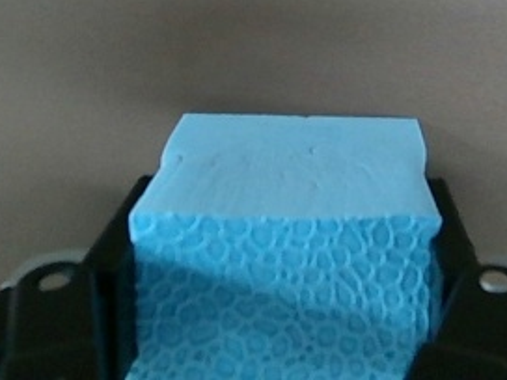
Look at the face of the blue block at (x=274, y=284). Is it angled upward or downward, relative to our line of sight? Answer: Down.
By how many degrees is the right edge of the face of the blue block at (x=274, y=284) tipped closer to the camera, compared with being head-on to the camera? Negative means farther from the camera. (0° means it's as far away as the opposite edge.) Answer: 2
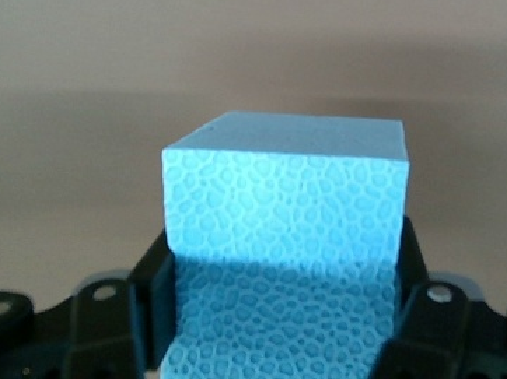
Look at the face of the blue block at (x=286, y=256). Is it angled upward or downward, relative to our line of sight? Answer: Down.
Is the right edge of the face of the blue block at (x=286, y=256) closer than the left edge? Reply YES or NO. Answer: YES
